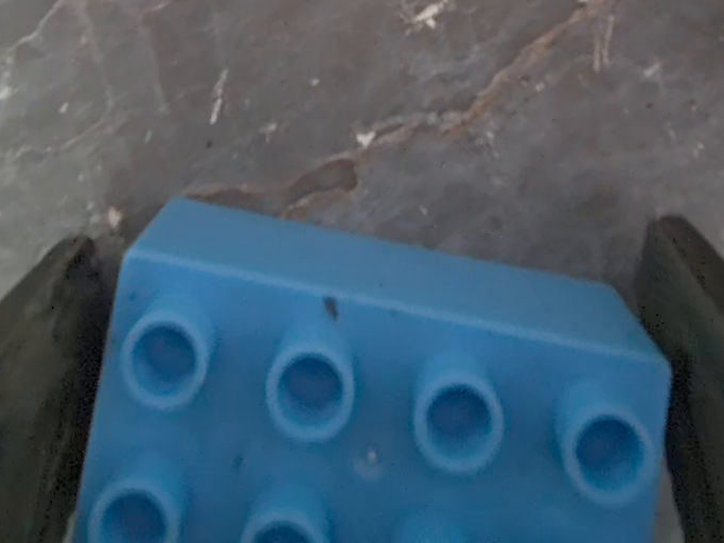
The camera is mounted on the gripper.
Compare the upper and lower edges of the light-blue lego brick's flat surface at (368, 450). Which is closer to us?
upper

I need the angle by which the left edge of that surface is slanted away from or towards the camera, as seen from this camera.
1 degree towards

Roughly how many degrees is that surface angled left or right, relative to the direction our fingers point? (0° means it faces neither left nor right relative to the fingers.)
1 degree right

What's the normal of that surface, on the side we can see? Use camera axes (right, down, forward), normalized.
(0.00, 0.32, -0.95)

